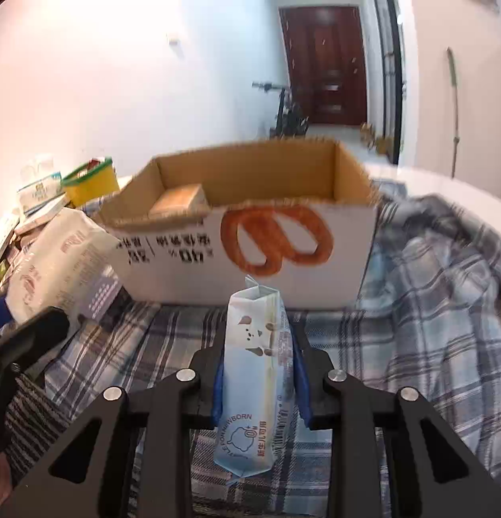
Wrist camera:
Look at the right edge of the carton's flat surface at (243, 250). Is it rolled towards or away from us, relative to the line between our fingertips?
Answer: Towards.
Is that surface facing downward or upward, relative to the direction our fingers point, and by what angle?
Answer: 28° down.
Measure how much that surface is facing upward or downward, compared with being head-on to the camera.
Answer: 39° down.
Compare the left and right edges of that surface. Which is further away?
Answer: Left.
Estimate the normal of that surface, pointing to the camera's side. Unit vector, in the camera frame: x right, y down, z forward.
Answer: [-0.18, 0.64, -0.74]
